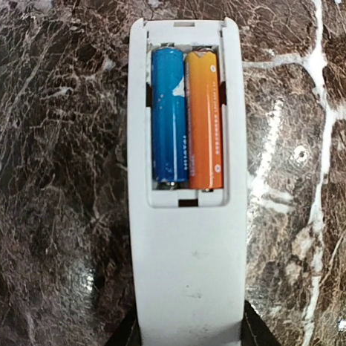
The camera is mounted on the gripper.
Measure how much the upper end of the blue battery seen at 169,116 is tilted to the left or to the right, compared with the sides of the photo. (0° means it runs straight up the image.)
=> to the left by 3 degrees
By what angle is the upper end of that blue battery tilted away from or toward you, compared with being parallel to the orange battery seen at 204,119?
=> 0 degrees
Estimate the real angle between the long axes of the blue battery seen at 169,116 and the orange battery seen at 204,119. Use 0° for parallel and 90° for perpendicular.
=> 2 degrees
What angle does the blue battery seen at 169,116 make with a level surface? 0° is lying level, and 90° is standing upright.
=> 0 degrees
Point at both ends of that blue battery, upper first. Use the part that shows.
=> 166,47 and 172,185
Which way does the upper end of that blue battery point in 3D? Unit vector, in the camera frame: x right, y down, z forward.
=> (-0.05, -1.00, -0.01)
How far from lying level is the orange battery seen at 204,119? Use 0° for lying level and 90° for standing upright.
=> 0 degrees
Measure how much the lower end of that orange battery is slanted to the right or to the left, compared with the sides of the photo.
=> to the right by 2 degrees
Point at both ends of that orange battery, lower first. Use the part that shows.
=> 206,189 and 201,50
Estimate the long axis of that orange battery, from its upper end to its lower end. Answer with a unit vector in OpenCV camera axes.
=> (0.02, 1.00, 0.00)
